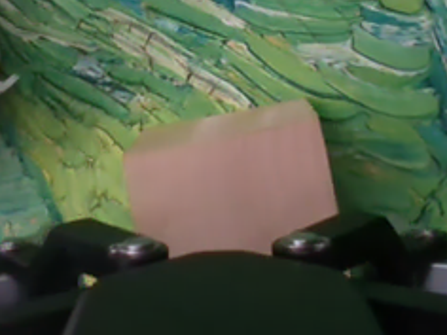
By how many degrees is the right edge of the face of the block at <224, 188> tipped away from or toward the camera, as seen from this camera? Toward by 2 degrees.
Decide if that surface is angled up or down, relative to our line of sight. Down.
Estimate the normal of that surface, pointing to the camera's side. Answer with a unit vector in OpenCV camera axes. x=-0.03, y=0.17, z=-0.98
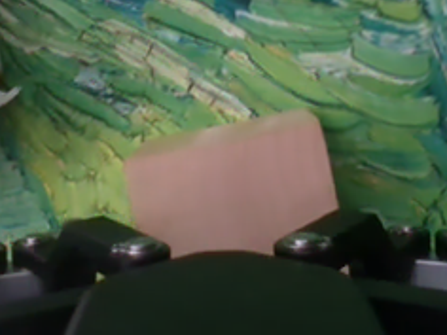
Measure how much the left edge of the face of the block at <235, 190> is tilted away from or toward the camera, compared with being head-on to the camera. Away by 1 degree.
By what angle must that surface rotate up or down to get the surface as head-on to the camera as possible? Turn it up by 5 degrees.
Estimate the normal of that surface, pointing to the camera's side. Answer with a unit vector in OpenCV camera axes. x=-0.03, y=0.06, z=-1.00
